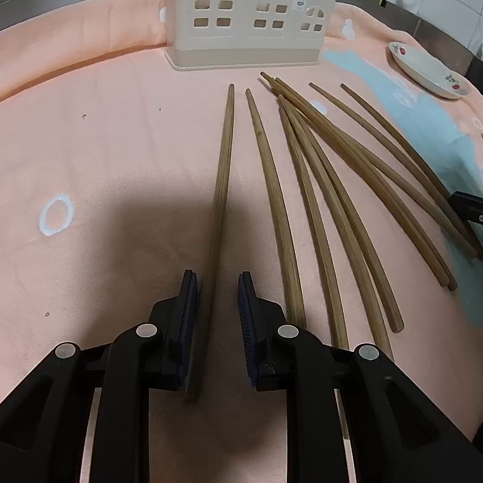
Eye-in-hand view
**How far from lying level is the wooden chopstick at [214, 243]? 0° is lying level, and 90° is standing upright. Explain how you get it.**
Ends: upper [234, 84]; lower [193, 402]
Axis, lower to upper (right, down, forward): x=0.06, y=-0.88, z=0.48
Up: x=0.15, y=-0.46, z=-0.87
Result: 0 degrees

